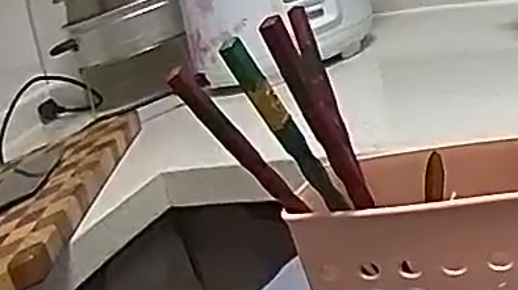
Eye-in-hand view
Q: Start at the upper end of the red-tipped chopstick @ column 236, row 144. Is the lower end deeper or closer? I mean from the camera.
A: deeper
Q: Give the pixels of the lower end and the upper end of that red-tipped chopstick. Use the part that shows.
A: column 303, row 217 and column 172, row 71
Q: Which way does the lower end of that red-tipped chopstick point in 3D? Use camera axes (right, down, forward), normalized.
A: [0.65, 0.69, 0.33]
